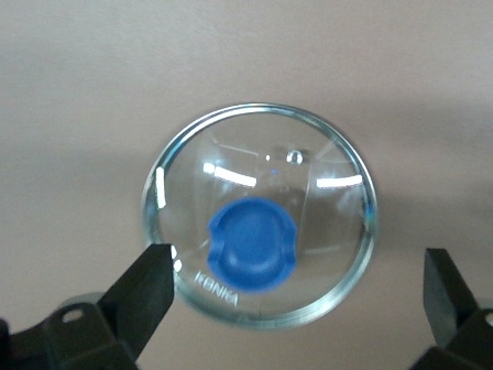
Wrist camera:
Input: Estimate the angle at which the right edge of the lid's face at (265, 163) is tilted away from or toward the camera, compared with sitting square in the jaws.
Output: 3 deg away
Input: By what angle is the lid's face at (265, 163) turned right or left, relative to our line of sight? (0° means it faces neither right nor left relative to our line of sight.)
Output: 5 deg left
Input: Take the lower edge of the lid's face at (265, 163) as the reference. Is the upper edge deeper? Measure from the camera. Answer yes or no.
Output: no
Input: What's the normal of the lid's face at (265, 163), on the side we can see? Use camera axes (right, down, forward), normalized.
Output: x=-0.13, y=0.23, z=-0.96
